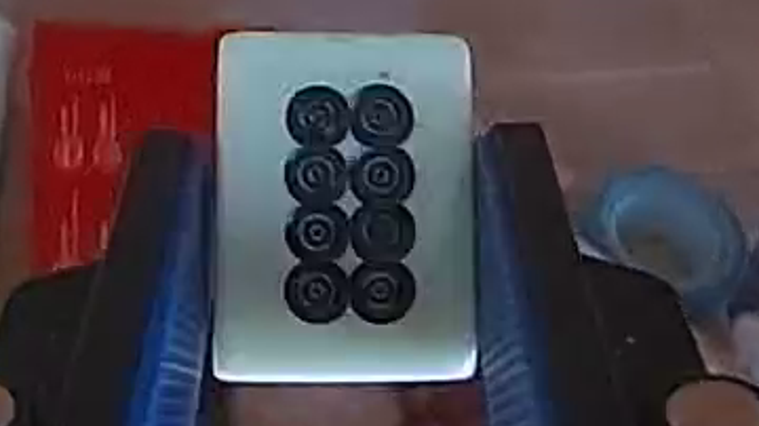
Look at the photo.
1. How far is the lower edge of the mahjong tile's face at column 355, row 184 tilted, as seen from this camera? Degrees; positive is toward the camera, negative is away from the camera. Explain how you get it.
Normal (right, down, forward): (0.14, 0.03, -0.99)
Result: -1
